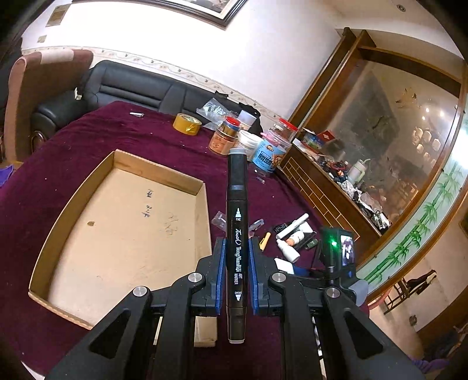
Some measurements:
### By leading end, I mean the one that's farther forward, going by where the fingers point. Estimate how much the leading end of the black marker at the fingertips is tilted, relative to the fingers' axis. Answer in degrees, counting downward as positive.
-63

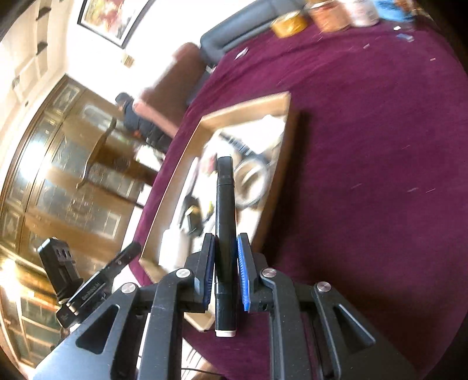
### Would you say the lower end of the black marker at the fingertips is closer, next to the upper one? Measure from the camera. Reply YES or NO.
YES

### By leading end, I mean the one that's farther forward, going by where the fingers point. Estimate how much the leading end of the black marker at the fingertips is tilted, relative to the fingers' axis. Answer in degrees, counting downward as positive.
-44

